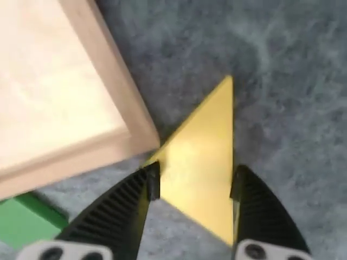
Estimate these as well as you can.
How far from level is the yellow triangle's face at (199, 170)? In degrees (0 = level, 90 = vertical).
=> 3°
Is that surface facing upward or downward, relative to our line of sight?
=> down
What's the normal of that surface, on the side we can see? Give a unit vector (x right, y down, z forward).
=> (-0.06, 0.45, -0.89)
